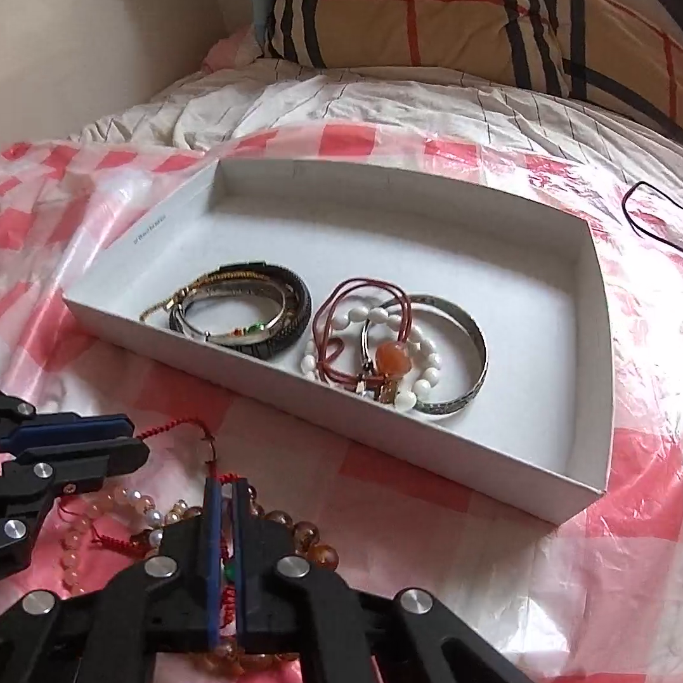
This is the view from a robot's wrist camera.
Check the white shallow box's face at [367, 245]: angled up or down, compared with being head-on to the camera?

up

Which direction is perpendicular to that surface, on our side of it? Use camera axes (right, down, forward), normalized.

x=-0.05, y=-0.65, z=-0.76

